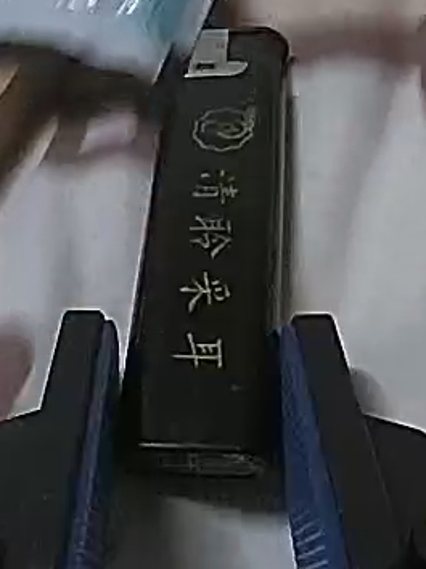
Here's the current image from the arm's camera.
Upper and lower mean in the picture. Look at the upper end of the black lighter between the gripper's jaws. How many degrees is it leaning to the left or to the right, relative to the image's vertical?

4° to the right

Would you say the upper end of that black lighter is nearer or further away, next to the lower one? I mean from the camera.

further away

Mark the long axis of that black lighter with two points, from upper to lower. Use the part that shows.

(230,26) and (195,476)

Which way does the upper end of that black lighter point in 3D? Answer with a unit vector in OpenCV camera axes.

[0.06, -0.82, 0.57]

